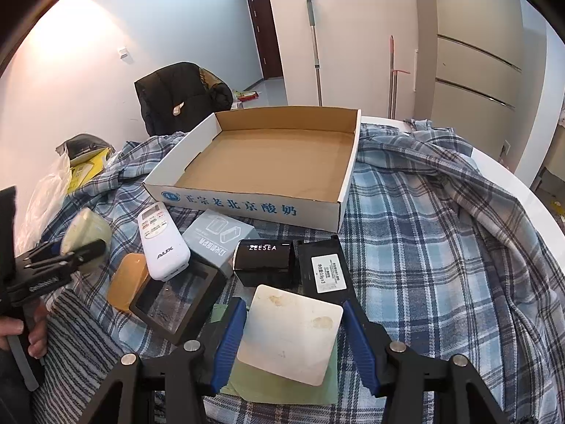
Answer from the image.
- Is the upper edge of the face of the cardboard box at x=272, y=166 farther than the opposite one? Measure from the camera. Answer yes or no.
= yes
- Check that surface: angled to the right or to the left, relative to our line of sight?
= left
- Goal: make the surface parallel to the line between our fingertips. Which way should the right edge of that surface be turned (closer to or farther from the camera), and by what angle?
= turn it farther from the camera by 8°
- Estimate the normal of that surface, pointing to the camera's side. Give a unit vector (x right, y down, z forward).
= x=-0.16, y=-0.64, z=-0.75
